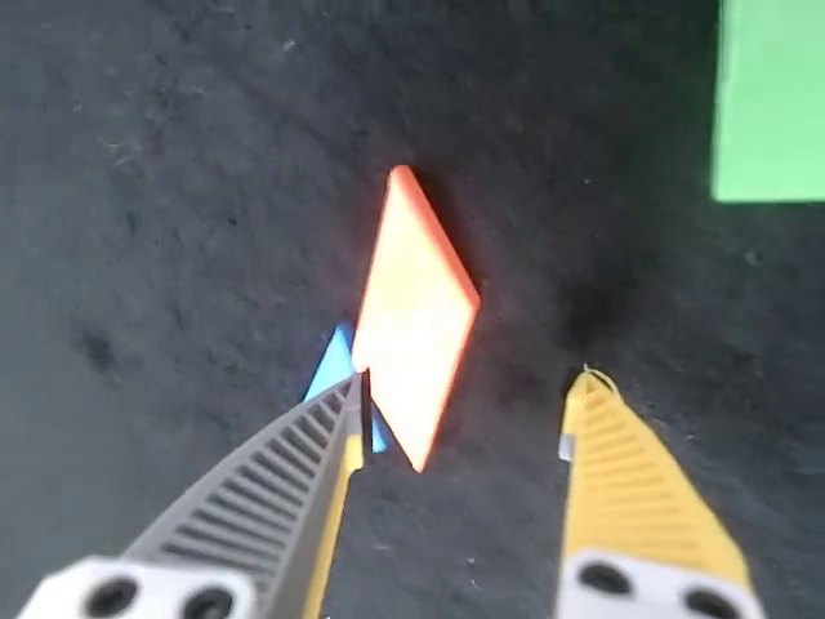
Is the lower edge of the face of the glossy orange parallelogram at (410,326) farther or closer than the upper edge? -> farther
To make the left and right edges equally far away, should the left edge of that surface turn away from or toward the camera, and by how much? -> turn it toward the camera by 21°
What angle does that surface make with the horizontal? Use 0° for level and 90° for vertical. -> 3°
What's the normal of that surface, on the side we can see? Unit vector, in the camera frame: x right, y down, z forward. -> x=-0.32, y=0.37, z=-0.87
